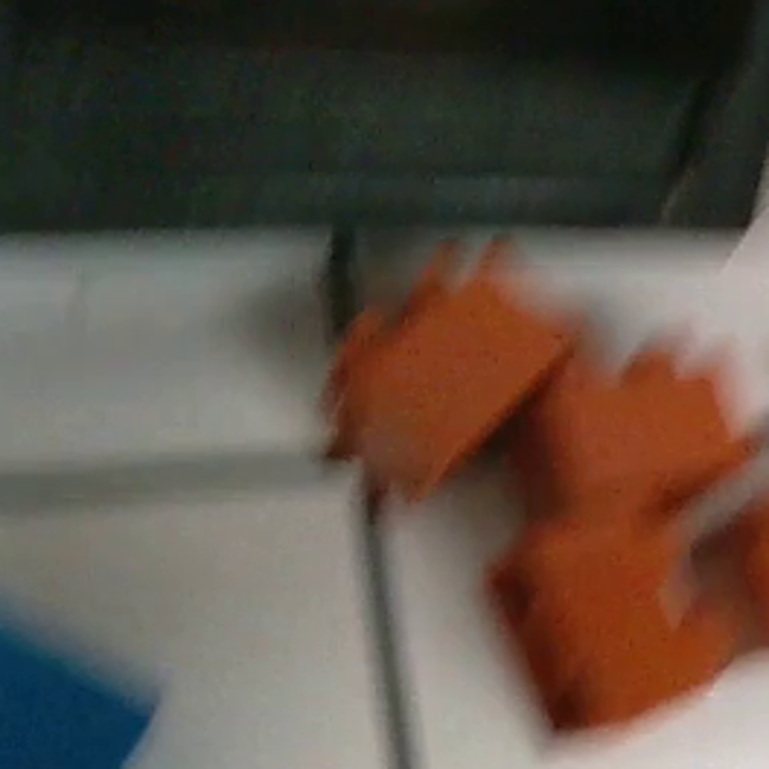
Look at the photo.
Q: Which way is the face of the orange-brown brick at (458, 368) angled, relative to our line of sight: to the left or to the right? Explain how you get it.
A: Normal (right, down, forward): (0.14, -0.31, -0.94)
Result: to the right
